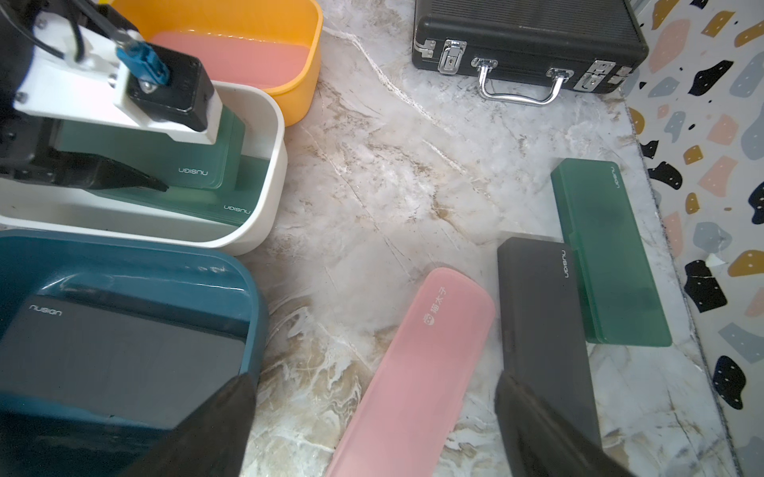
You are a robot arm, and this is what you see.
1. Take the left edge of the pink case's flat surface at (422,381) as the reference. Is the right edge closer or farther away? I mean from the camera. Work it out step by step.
Normal (right, down, forward): (0.09, -0.35, -0.93)
Result: farther away
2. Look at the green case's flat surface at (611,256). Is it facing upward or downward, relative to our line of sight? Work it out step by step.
Normal (right, down, forward): (0.05, -0.35, -0.93)
Result: up
